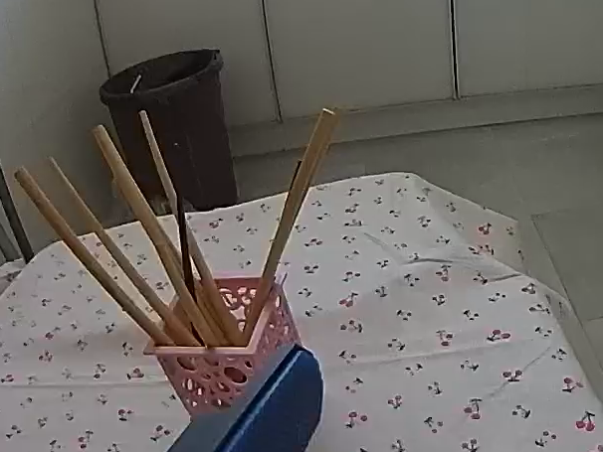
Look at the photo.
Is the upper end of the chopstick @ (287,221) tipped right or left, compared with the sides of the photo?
Right.

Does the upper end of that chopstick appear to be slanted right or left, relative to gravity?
Right.

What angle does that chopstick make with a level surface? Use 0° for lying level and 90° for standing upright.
55°.

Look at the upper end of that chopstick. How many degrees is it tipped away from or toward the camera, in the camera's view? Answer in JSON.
{"direction": "toward", "degrees": 17}

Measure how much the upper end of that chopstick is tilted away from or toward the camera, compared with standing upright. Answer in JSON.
{"direction": "away", "degrees": 9}

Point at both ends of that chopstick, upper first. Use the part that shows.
(332,109) and (248,335)

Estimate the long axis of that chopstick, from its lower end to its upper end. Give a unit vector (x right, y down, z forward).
x=0.35, y=-0.89, z=-0.28

